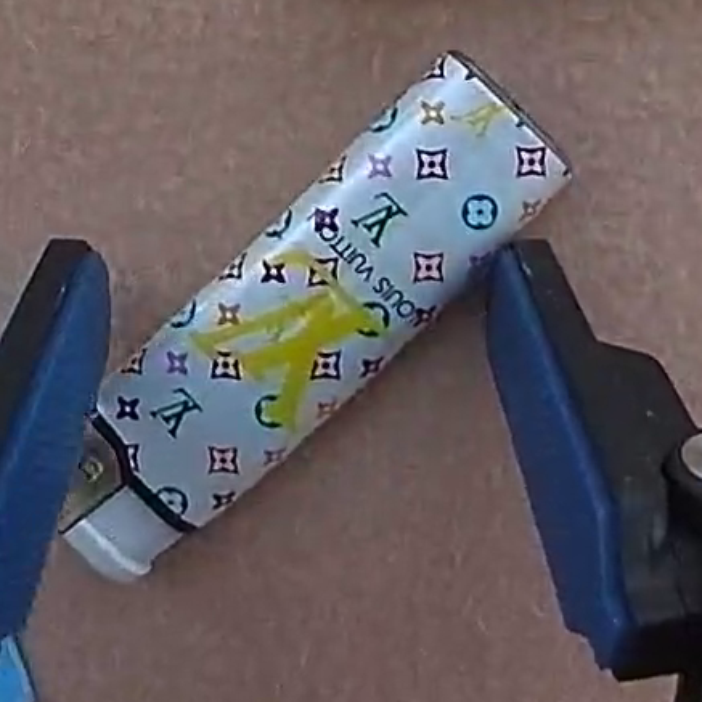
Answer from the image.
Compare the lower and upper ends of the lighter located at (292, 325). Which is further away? The lower end.
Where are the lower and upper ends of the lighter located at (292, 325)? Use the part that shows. (67, 543) and (507, 95)
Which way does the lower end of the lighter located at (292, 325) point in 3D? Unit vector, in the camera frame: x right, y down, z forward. (-0.69, 0.71, 0.15)
